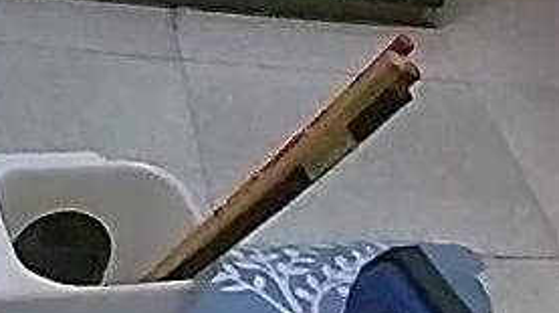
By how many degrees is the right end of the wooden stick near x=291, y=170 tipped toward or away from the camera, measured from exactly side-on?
Toward by 31 degrees
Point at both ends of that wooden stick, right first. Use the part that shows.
x=421, y=52 and x=155, y=284
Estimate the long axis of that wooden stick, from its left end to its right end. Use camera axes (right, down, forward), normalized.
[0.65, -0.57, -0.50]
